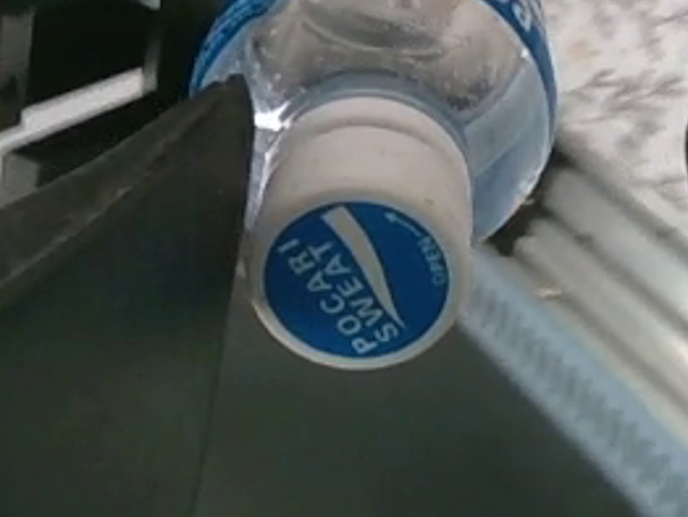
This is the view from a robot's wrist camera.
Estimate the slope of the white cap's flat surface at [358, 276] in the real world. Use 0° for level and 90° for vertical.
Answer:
51 degrees
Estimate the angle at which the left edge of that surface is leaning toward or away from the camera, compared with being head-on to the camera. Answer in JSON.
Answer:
{"direction": "away", "degrees": 6}
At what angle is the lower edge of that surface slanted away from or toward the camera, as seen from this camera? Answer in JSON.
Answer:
{"direction": "away", "degrees": 33}
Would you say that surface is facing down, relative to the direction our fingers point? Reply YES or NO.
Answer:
NO
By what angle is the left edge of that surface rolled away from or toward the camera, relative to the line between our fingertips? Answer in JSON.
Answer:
{"direction": "toward", "degrees": 1}
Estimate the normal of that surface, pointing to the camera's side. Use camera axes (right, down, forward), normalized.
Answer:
x=-0.11, y=0.54, z=-0.84
